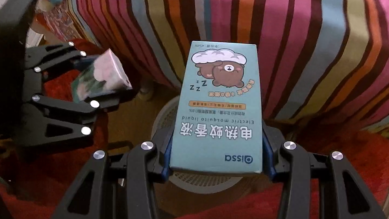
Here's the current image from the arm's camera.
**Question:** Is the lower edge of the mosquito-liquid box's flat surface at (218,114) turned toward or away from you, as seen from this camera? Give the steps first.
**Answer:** Normal (right, down, forward): (-0.11, -0.31, -0.94)
Result: Toward.

